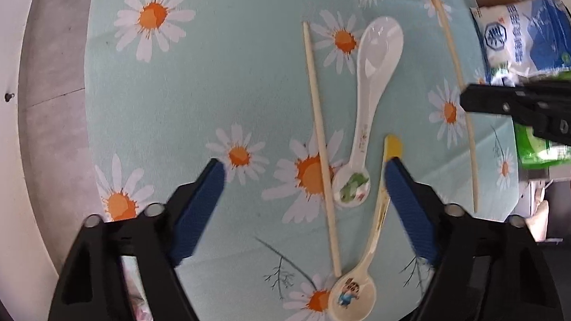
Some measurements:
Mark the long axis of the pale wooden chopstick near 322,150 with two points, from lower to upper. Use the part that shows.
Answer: 338,277 and 304,22
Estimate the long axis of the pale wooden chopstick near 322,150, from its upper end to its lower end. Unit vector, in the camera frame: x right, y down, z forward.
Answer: x=0.12, y=0.99, z=0.07
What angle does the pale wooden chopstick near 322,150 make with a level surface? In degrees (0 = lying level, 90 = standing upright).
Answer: 0°.
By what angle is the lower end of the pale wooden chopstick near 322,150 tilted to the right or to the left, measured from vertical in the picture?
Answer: Right by 8°.
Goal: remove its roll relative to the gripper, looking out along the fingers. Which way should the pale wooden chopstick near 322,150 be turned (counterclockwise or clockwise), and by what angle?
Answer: Turn it CW by 8°.
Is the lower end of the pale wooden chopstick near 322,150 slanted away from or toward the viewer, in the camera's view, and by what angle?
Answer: Away by 4°.
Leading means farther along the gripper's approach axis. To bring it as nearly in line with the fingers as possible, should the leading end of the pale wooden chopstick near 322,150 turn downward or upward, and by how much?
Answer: Turn it down by 65°.
